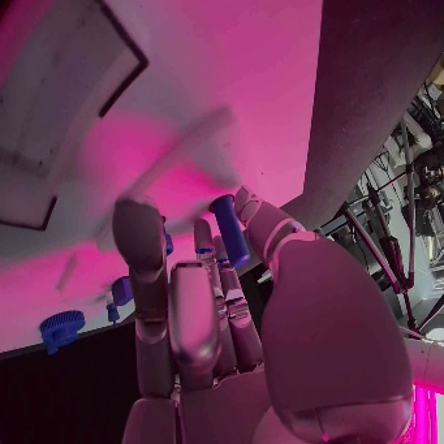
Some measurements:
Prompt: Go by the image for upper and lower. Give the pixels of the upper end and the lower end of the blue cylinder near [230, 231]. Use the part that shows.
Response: [219, 198] and [241, 264]

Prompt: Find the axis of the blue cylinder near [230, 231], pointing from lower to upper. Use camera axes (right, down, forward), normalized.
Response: (-0.34, -0.85, 0.40)

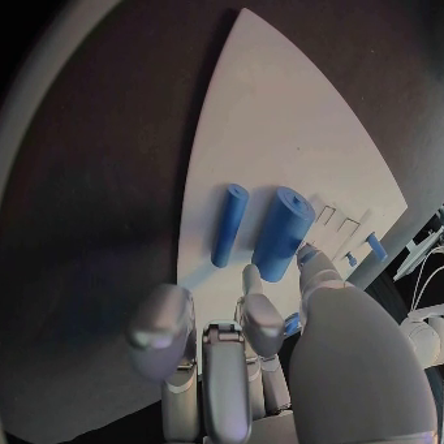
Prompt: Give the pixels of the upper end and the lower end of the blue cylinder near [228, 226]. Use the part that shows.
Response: [241, 186] and [217, 266]

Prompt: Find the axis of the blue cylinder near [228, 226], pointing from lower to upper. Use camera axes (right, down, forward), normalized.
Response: (0.25, -0.80, -0.54)

